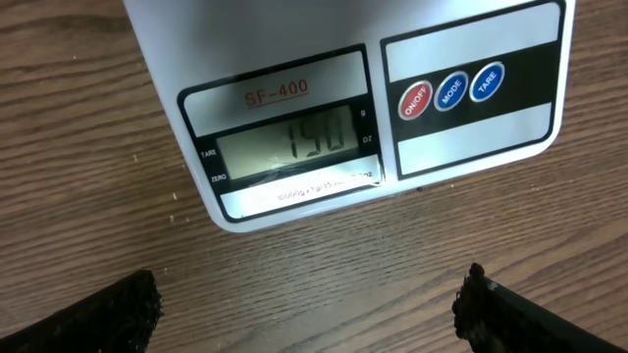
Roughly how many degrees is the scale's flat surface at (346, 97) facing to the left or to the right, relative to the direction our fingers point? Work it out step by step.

Normal (right, down, forward): x=0.12, y=0.40, z=-0.91
Fingers: x=0.01, y=-0.44, z=0.90
Result: 7° to the right.

